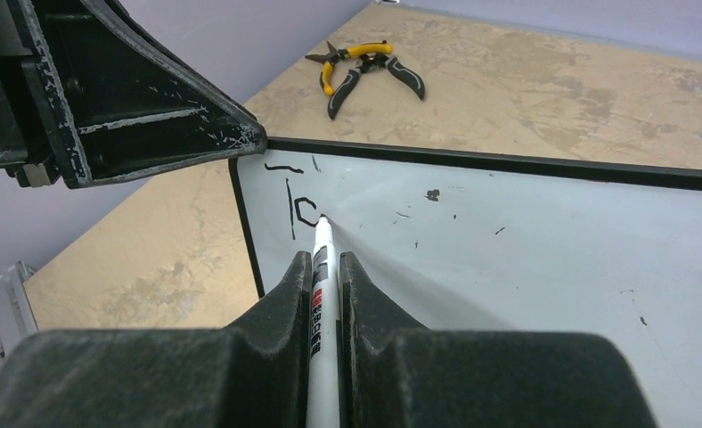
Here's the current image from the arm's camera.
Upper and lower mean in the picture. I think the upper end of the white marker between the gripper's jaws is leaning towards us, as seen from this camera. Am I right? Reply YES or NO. NO
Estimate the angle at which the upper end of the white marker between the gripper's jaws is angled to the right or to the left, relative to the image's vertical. 0 degrees
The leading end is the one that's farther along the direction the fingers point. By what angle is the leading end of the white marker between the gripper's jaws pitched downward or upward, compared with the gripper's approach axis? down by 26 degrees
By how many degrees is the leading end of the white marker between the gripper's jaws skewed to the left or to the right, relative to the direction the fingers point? left by 1 degree
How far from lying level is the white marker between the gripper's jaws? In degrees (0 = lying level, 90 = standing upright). 32 degrees
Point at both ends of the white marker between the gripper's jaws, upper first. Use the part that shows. (325, 215) and (324, 427)
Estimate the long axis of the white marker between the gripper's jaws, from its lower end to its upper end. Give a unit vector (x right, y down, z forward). x=-0.06, y=-0.33, z=0.94
